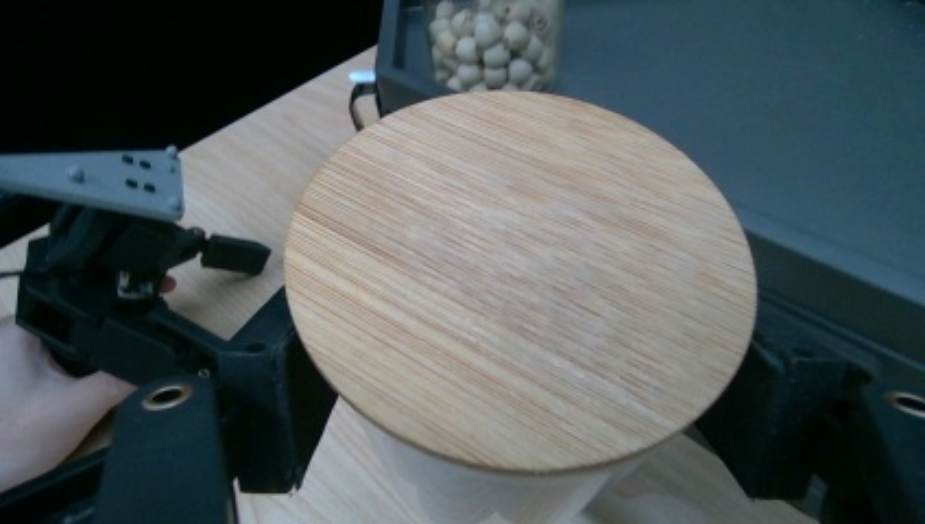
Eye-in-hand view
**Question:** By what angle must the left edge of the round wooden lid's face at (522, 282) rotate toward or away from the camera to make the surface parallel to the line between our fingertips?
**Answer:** 0 degrees

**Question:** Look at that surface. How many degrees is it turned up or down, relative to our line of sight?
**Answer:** up by 32 degrees

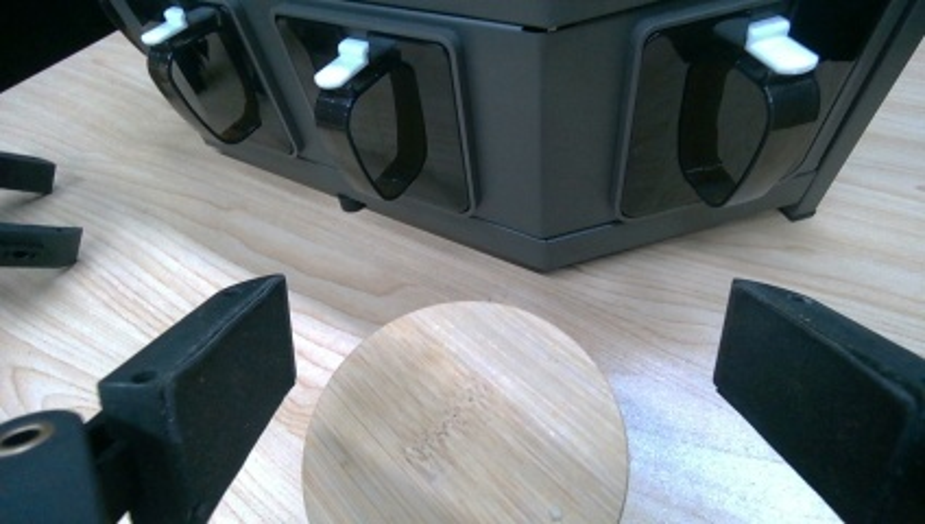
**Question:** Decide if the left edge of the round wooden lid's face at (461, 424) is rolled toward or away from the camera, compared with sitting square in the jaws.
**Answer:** away

